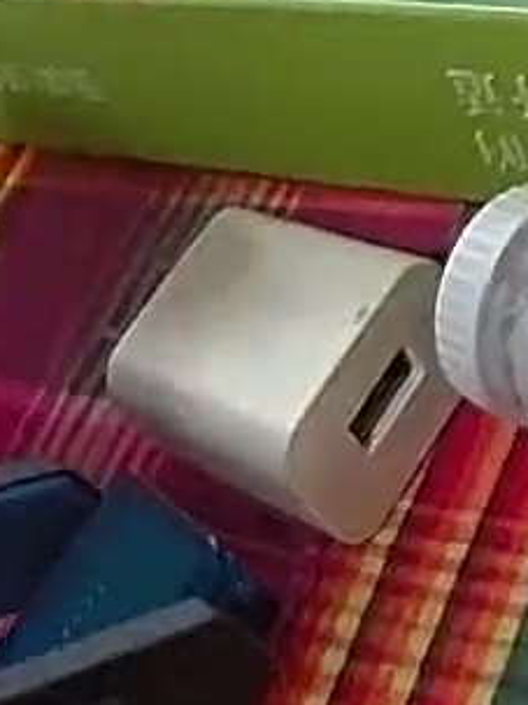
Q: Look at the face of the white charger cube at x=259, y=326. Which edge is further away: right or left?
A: Left.
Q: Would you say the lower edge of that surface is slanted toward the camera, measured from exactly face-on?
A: Yep.
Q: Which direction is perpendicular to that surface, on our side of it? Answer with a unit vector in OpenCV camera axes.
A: x=-0.52, y=-0.61, z=-0.59
